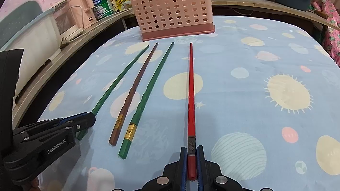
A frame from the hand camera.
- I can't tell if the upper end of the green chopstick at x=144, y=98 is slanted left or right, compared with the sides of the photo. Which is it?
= right
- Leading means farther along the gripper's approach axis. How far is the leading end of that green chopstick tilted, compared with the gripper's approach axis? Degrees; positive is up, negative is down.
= 37
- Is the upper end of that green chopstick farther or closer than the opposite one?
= farther
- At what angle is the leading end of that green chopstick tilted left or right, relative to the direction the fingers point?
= 9° right
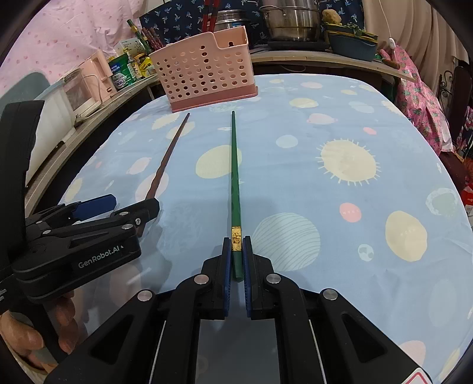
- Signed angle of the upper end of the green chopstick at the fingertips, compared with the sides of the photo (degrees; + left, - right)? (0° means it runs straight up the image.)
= 2
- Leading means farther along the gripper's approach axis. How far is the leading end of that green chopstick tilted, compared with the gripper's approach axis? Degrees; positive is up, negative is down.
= 35
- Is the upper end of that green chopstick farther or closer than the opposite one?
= farther
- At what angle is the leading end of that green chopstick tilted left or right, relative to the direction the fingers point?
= 2° left
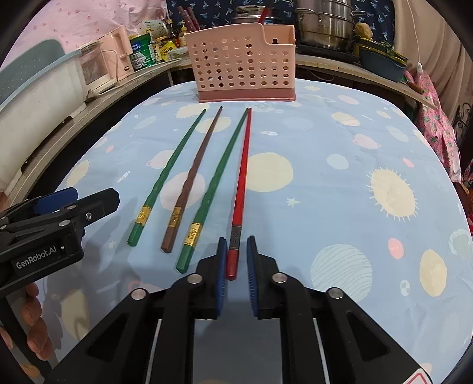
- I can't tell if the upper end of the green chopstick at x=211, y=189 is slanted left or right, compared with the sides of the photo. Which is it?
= right
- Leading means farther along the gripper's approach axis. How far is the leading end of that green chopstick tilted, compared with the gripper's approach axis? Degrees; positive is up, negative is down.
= 38
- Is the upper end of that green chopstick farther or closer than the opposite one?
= farther
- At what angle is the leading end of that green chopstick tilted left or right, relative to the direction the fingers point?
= 16° right
